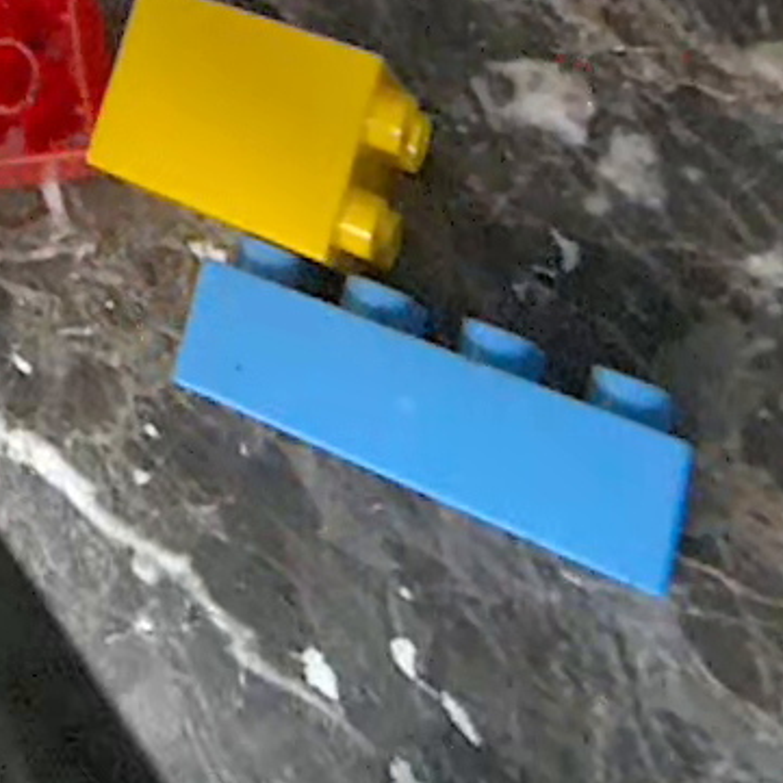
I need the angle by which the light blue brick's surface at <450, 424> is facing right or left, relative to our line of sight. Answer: left by 6°
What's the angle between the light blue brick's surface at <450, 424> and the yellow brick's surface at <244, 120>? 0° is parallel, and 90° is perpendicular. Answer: 1°
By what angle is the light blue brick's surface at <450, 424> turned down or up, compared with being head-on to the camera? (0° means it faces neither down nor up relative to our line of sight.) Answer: 0°
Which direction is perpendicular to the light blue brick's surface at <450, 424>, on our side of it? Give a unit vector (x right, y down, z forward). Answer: [-0.14, -0.02, -0.99]
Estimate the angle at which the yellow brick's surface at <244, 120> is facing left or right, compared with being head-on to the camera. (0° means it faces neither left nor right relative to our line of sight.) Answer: left by 11°
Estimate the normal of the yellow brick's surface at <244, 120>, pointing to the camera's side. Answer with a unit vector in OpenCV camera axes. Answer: [-0.12, -0.02, -0.99]
